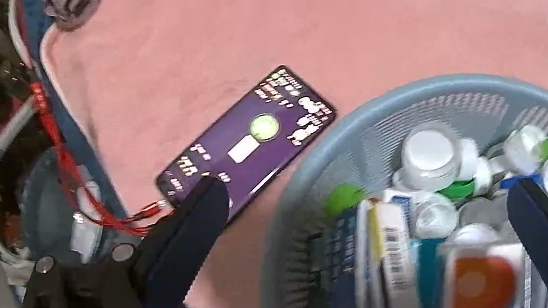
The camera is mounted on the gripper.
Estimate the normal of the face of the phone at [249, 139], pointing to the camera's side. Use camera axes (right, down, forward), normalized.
x=-0.13, y=-0.30, z=-0.94

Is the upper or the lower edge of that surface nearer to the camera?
the lower edge

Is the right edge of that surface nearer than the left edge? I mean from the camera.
yes

